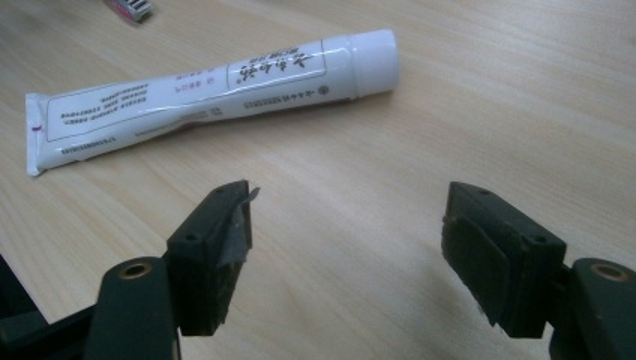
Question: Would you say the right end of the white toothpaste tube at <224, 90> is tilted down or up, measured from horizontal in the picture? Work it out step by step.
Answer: Ends: right <397, 54>; left <9, 137>
Result: up

